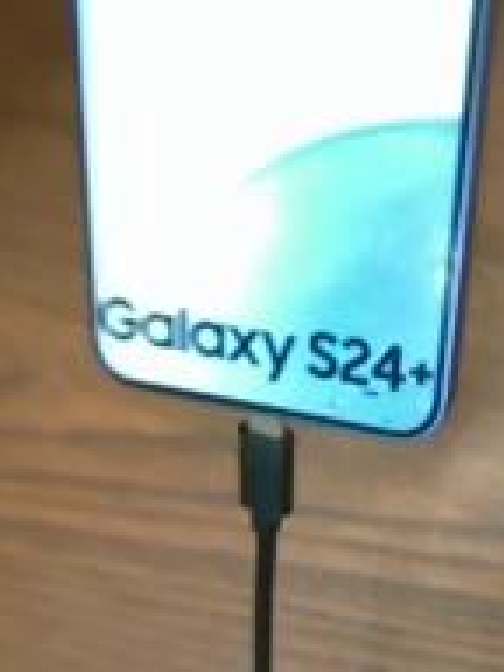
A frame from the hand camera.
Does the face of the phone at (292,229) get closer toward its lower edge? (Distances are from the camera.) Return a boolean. False
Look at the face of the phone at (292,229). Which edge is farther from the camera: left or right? Left.
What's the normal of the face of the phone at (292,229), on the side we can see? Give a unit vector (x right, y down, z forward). x=-0.40, y=0.25, z=-0.88
